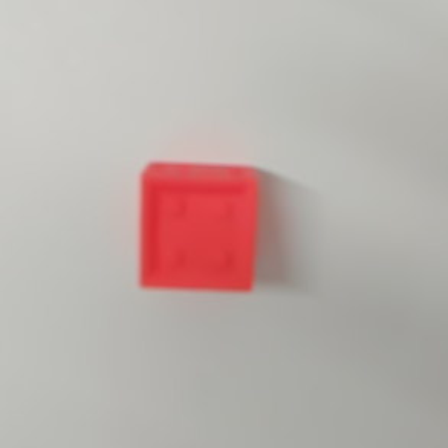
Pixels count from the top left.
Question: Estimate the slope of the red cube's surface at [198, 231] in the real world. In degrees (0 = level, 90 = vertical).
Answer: 2°

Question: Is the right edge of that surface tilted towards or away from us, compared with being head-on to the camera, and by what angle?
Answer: 0°

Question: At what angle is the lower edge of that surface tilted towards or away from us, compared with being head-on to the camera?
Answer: away by 7°

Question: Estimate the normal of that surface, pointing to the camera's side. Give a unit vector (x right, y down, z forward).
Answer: (0.03, 0.12, -0.99)

